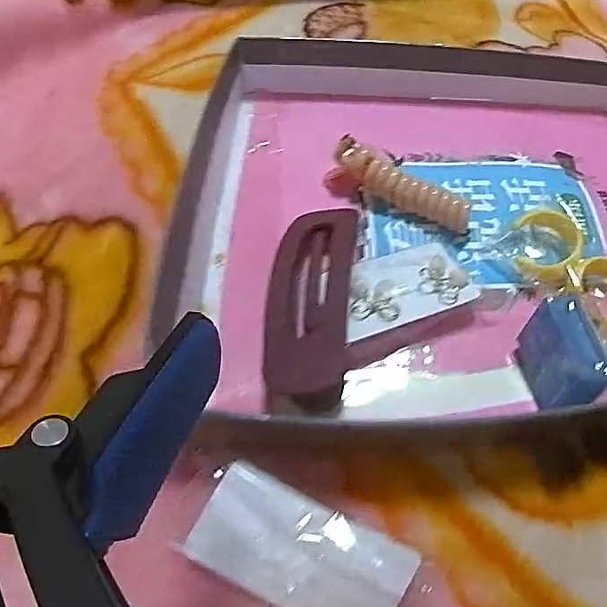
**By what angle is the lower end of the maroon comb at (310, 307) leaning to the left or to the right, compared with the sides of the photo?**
7 degrees left

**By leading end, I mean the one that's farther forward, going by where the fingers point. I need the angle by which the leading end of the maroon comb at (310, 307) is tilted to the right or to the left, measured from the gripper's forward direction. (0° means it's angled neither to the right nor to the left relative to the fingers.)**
3 degrees left

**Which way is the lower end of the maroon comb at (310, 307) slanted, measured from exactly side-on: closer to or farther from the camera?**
closer

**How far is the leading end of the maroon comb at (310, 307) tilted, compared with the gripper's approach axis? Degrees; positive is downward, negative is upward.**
-23

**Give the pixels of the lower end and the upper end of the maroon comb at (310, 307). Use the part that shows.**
(298, 409) and (323, 204)

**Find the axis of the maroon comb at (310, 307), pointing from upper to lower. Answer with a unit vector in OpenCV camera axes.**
(-0.11, 0.78, -0.61)

